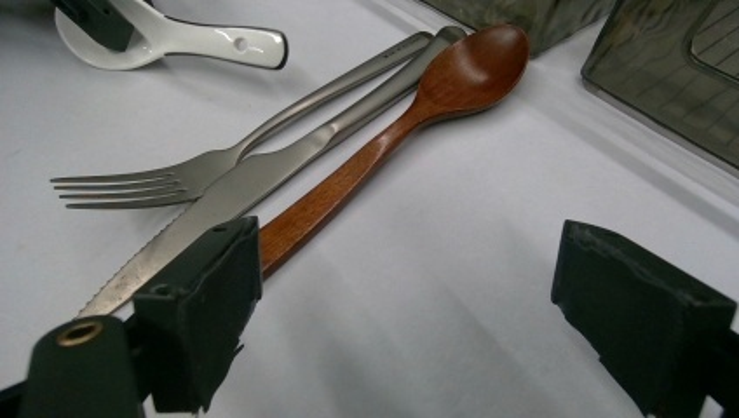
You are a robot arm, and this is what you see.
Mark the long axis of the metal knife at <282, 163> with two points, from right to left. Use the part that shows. <467, 38> and <71, 308>
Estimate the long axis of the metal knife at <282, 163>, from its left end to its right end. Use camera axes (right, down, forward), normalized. (0.71, -0.59, 0.38)
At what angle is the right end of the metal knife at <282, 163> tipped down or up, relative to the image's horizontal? 34° up.
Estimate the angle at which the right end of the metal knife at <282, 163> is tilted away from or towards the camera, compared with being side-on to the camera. 22° away from the camera.
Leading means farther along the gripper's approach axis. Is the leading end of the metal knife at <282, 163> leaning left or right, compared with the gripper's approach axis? Right.
